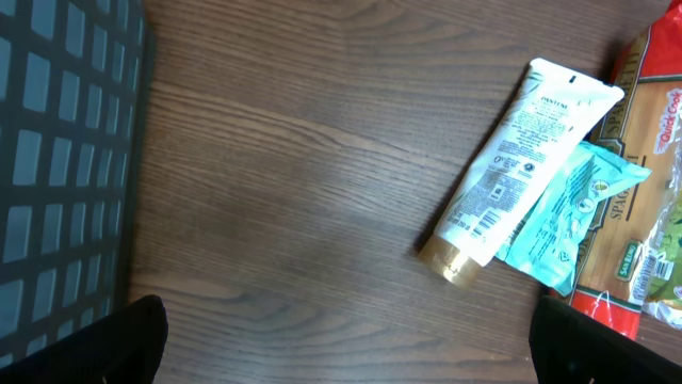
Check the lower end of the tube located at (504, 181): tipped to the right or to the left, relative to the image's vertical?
to the left
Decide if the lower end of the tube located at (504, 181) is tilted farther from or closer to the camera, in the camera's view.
closer to the camera
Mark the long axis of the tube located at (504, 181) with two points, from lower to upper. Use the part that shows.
(438, 274) and (582, 72)
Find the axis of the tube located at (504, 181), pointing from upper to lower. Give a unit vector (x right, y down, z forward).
(-0.61, 0.78, -0.11)
